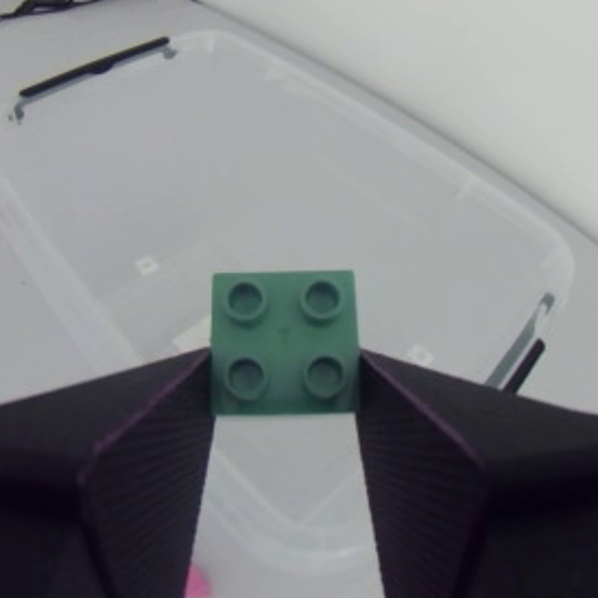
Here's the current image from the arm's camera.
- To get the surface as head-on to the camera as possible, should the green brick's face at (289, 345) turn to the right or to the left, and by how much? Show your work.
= Normal (right, down, forward): [0.01, -0.23, -0.97]
Result: Turn it right by 1°.
